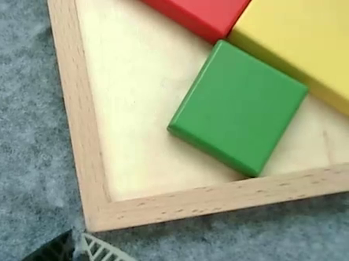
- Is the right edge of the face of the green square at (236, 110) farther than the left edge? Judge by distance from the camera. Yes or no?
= Yes.
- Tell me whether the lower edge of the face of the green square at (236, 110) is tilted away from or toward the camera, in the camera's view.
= Toward the camera.
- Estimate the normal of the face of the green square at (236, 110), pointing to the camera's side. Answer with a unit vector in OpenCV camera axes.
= (0.14, -0.22, -0.97)
